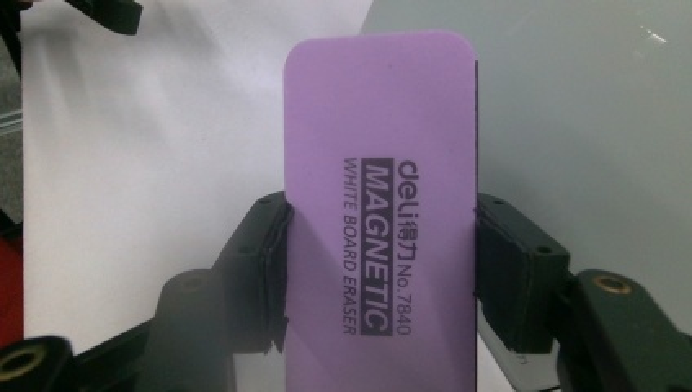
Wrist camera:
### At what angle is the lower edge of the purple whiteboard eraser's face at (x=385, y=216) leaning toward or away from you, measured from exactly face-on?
4° away

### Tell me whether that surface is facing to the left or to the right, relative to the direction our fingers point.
left

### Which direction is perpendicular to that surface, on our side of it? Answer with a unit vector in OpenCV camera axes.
(-0.14, 0.02, -0.99)

